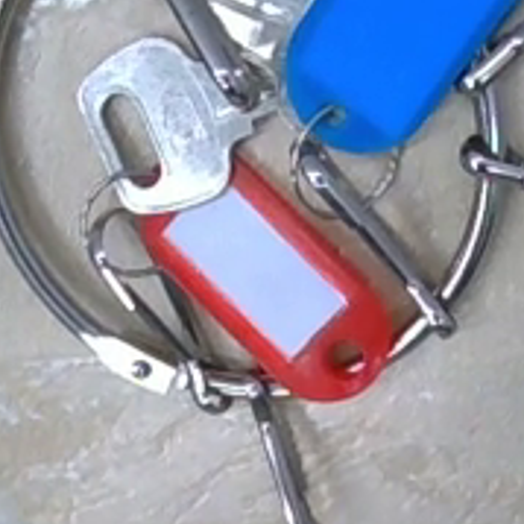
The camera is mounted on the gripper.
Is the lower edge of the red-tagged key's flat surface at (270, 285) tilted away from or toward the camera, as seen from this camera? away
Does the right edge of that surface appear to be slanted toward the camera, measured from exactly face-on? yep
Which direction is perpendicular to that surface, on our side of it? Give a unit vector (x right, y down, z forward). (-0.22, 0.15, -0.96)
